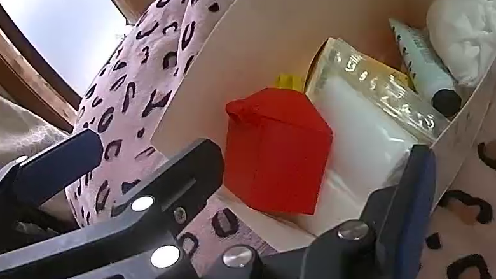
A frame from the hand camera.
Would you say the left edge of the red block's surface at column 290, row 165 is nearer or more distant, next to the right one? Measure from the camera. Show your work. Normal (right, down, forward): [0.34, 0.18, -0.92]
Result: Nearer
